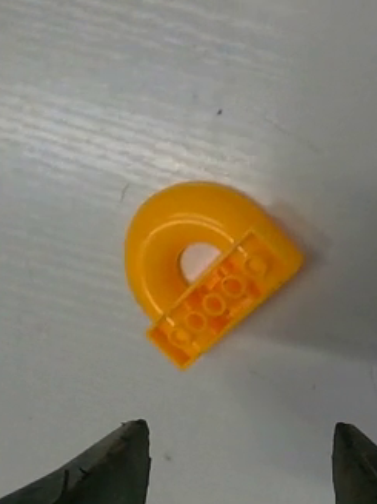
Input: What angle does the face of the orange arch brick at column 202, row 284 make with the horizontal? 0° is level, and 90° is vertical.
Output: 10 degrees
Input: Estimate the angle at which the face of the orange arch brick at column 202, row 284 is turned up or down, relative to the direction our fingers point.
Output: Up by 24 degrees
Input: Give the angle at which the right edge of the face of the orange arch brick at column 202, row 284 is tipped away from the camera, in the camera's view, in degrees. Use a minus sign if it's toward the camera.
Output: -25
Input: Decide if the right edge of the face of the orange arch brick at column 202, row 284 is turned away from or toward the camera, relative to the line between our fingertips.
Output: Toward
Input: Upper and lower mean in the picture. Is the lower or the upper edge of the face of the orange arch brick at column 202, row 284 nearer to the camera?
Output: Upper
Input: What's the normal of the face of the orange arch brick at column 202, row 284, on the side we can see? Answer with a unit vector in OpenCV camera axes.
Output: (-0.42, 0.26, -0.87)
